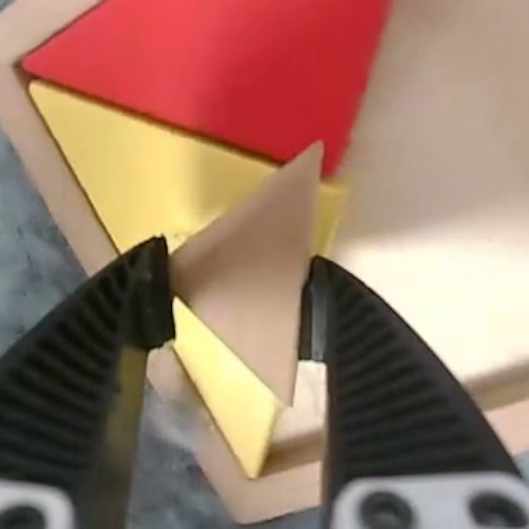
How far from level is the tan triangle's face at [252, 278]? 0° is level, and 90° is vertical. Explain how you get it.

Normal (right, down, forward): x=-0.34, y=0.25, z=-0.91
Up: x=-0.40, y=0.39, z=-0.83
Result: 10°.

